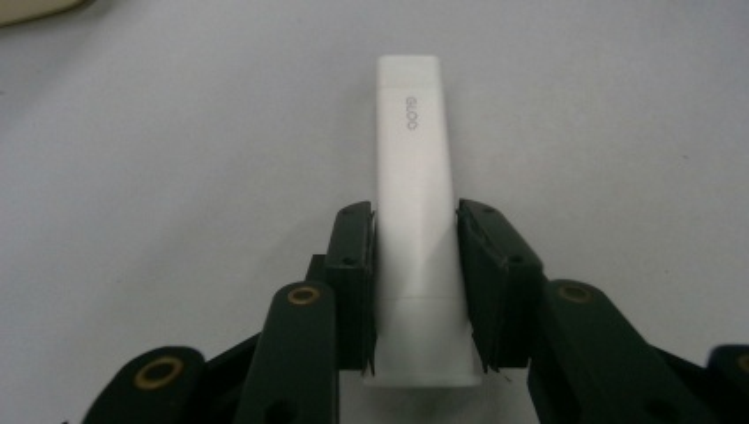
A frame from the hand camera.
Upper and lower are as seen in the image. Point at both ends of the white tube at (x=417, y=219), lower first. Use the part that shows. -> (x=422, y=386) and (x=411, y=55)
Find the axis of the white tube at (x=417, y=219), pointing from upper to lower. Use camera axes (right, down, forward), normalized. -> [-0.01, 0.94, -0.34]
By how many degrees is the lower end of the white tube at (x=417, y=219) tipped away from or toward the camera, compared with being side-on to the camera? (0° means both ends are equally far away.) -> toward by 23°
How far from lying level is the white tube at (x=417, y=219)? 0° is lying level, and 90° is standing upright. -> 1°
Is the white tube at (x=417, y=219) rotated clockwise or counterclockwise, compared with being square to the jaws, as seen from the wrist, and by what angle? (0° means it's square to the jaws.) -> 0°
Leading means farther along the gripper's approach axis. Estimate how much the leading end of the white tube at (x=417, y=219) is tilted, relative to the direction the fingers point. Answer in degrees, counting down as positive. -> -51
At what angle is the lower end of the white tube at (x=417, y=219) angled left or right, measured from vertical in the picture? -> right by 2°
